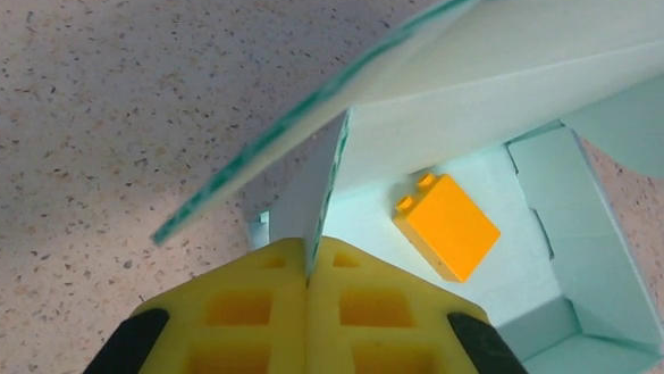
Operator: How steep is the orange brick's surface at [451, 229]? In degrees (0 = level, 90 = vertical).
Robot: 5°
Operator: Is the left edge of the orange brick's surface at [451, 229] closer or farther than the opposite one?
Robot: Closer
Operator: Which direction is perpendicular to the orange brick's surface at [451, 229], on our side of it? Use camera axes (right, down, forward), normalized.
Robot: x=0.32, y=-0.11, z=-0.94
